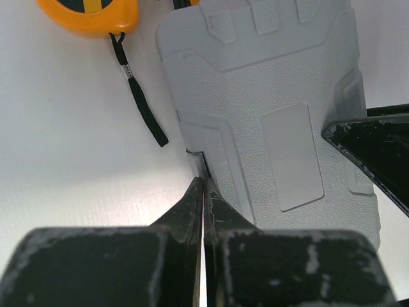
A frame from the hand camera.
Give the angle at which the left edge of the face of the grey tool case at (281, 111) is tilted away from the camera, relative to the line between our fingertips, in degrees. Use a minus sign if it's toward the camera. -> -11
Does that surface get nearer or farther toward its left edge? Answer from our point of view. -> Nearer
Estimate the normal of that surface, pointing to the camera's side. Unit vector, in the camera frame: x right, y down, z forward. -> (0.18, 0.19, -0.96)
